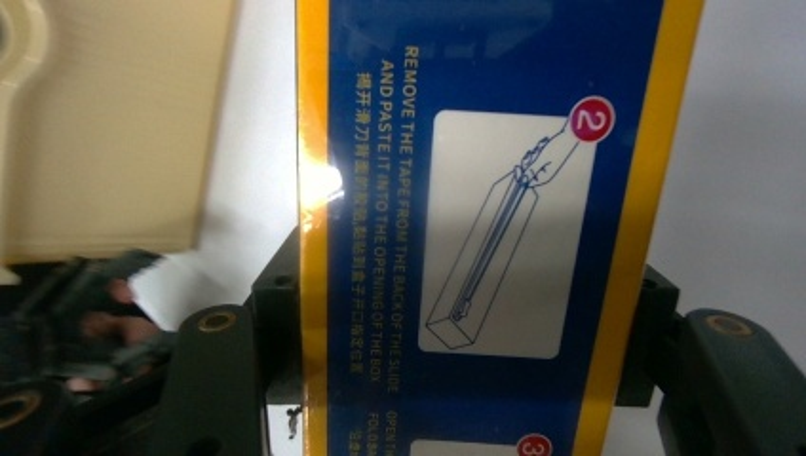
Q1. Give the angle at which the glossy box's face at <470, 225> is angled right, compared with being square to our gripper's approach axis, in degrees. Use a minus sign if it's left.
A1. -2

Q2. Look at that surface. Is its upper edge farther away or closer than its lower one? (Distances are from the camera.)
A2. closer

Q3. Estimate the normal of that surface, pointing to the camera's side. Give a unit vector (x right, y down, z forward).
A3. x=-0.04, y=0.25, z=-0.97

